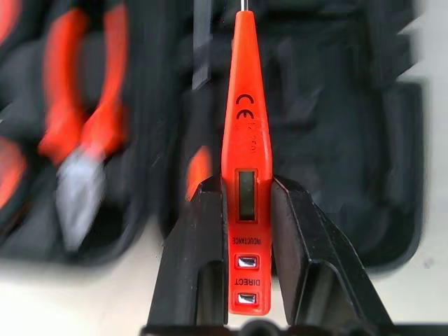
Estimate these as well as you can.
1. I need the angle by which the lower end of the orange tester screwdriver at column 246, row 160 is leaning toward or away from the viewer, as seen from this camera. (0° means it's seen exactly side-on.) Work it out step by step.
Ends: lower column 251, row 315; upper column 241, row 0
Axis, upper to lower (right, down, forward): x=0.03, y=1.00, z=0.02
Result: 0 degrees
